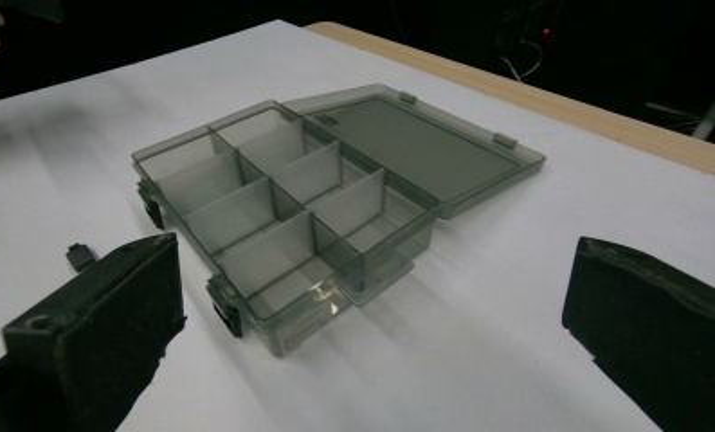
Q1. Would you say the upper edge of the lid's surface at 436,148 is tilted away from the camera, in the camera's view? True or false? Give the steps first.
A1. Normal (right, down, forward): x=-0.02, y=-0.73, z=-0.68
Result: true

